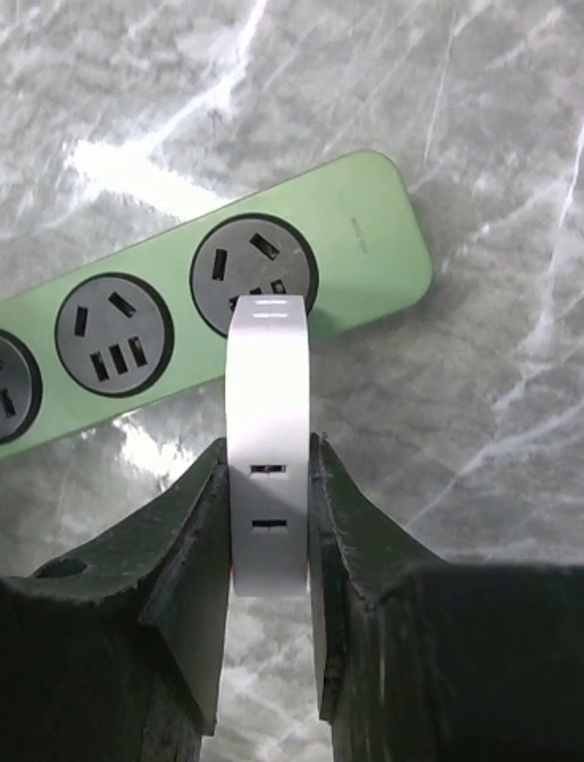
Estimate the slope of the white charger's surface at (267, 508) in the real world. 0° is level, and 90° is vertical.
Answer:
16 degrees
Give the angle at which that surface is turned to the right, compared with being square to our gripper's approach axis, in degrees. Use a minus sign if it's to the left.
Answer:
2
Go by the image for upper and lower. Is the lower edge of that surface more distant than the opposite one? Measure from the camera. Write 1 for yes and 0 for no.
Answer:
1
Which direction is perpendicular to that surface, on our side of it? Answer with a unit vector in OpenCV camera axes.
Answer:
x=0.01, y=0.30, z=-0.95
